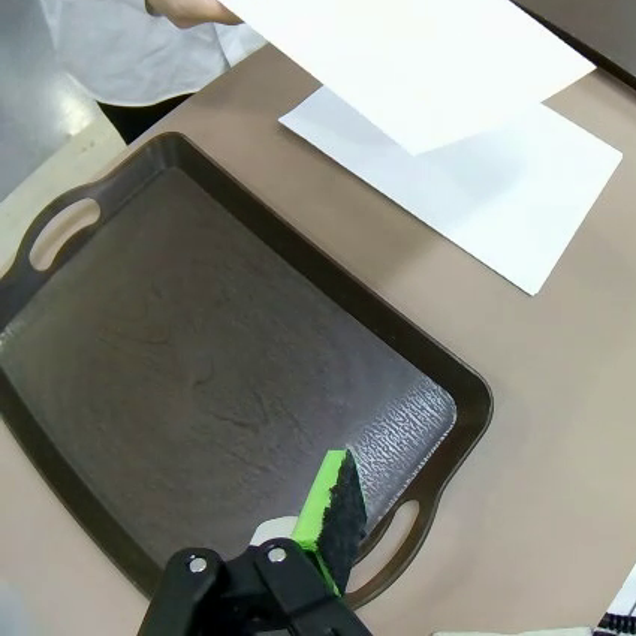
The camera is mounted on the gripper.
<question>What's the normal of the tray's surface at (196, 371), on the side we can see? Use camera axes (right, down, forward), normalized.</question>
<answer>(-0.05, -0.36, -0.93)</answer>
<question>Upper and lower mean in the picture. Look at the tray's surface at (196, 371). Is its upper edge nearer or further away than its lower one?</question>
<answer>further away</answer>
